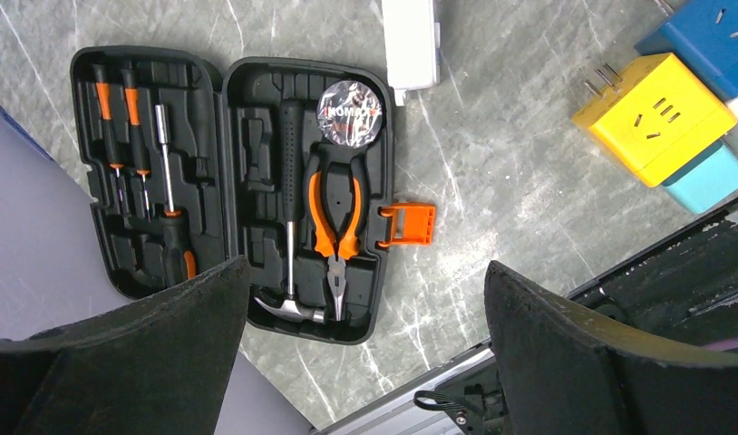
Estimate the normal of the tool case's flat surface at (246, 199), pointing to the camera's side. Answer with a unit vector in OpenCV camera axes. x=-0.25, y=0.32, z=-0.91
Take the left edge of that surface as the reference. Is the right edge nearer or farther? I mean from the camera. nearer
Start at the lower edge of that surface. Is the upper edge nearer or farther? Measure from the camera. nearer
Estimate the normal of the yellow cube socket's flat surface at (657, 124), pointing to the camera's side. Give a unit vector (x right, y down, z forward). x=-0.23, y=0.30, z=-0.93
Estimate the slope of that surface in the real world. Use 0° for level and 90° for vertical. 2°
